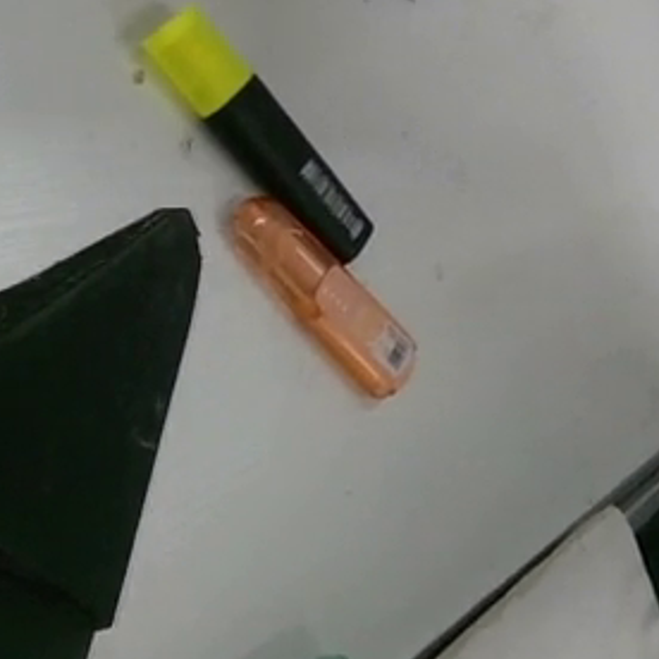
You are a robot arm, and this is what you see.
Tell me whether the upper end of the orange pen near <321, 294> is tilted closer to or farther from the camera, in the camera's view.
closer
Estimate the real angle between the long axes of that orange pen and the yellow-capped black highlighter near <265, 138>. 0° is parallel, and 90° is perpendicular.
6°
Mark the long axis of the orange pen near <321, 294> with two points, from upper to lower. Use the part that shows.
<241, 204> and <402, 385>
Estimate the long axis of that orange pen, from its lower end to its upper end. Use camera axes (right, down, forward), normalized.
[-0.65, -0.71, -0.28]
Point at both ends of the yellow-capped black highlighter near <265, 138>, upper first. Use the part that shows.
<164, 23> and <362, 250>
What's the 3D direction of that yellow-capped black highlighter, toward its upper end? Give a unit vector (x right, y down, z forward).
[-0.63, -0.67, -0.39]
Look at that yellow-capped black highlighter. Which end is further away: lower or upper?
the lower end
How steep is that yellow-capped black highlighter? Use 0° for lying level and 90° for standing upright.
2°
